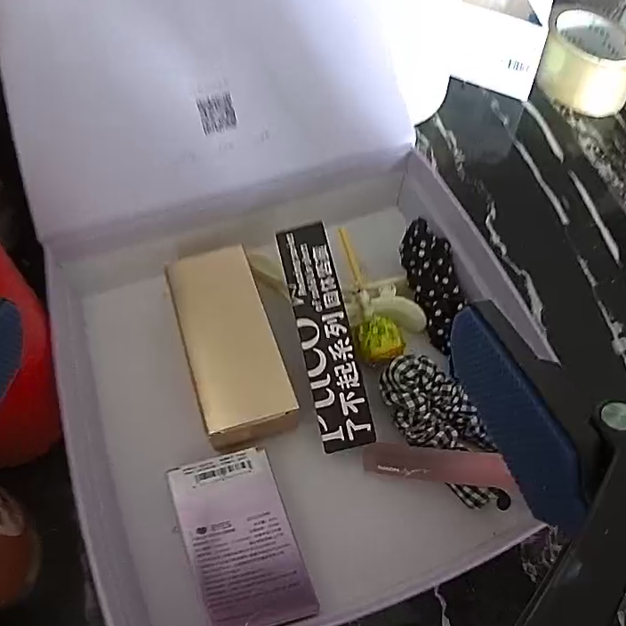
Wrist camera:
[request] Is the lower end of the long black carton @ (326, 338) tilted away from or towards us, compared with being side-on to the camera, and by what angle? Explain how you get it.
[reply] Ends: lower (349, 449); upper (301, 227)
Axis, upper to lower (right, down, forward): x=0.22, y=0.96, z=-0.15
Result: 6 degrees towards
